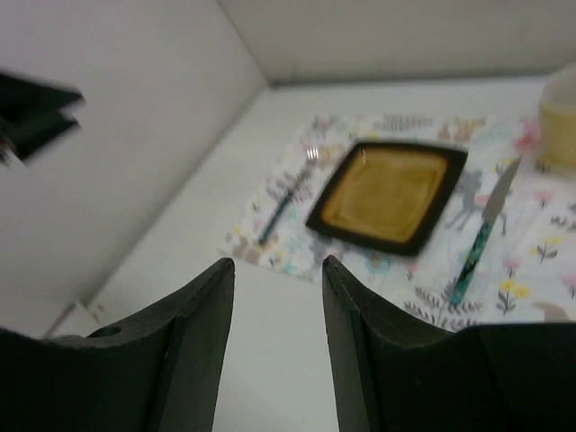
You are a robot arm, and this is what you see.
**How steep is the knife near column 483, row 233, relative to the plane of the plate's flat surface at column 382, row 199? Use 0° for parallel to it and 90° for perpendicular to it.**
0 degrees

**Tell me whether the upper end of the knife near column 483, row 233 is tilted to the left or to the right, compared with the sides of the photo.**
right

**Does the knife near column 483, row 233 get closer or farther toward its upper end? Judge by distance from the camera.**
farther

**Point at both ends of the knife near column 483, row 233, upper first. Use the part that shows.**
column 515, row 156 and column 453, row 305

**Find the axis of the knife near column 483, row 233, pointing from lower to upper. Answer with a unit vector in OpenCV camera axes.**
x=0.52, y=-0.78, z=0.34

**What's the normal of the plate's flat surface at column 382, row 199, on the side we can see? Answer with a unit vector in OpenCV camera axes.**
x=-0.46, y=-0.58, z=-0.67

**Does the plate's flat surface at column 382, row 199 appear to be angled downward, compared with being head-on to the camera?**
no

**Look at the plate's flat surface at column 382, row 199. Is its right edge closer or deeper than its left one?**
closer

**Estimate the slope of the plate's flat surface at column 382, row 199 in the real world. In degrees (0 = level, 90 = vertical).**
1 degree

